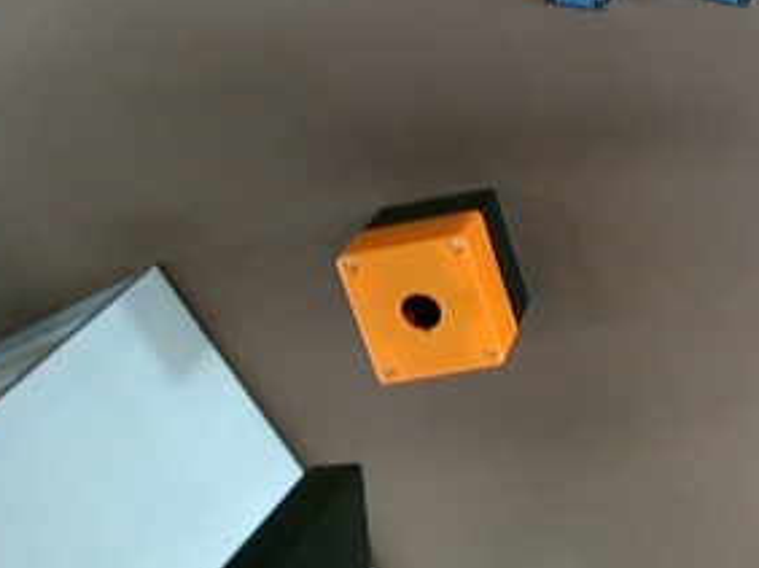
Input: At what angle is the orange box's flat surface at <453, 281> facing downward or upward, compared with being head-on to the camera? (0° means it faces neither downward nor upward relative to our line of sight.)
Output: 29 degrees down
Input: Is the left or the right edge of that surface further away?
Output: left
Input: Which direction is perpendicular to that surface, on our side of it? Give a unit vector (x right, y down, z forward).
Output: [-0.32, 0.47, -0.82]
